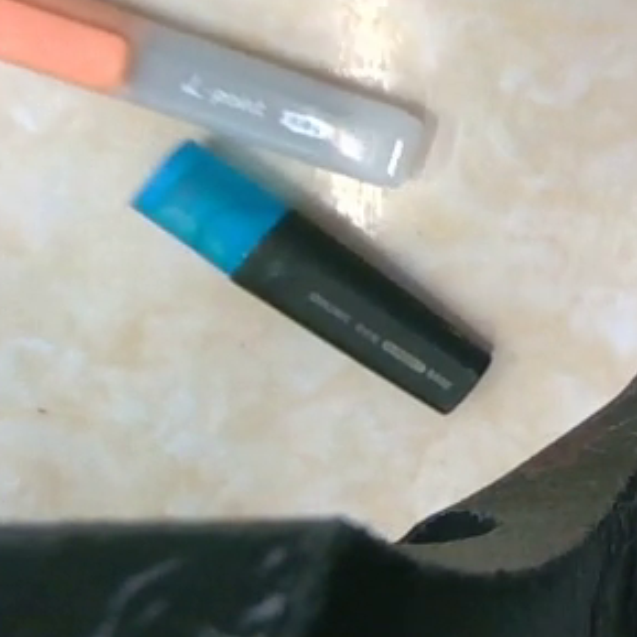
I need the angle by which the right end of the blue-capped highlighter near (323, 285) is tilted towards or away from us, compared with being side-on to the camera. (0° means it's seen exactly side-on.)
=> 1 deg towards
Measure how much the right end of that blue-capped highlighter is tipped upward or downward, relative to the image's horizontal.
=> 35 deg down
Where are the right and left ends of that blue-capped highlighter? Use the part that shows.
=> (471, 389) and (157, 169)
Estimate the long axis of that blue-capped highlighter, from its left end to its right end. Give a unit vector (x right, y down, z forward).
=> [0.79, 0.61, 0.00]
